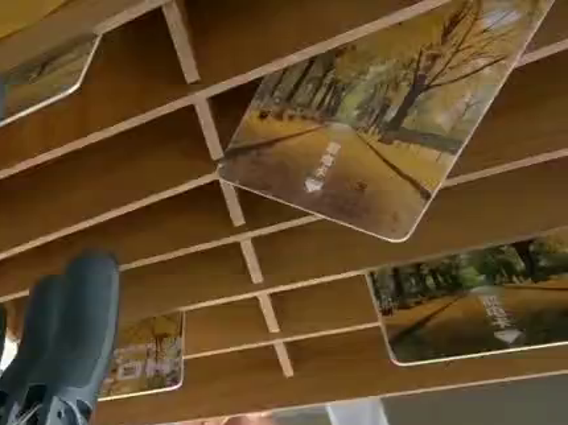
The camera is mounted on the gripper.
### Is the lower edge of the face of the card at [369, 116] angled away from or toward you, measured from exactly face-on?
Toward me

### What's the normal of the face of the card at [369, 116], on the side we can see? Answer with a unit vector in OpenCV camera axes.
(-0.16, -0.27, -0.95)

